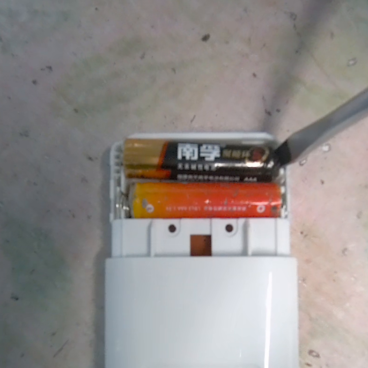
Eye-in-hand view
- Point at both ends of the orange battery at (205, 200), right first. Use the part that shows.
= (283, 200) and (129, 201)
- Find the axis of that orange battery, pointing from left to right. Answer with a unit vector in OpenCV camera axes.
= x=1.00, y=-0.01, z=-0.03
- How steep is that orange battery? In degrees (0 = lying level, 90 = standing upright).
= 1°
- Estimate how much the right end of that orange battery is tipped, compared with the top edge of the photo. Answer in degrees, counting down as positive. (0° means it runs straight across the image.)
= -1
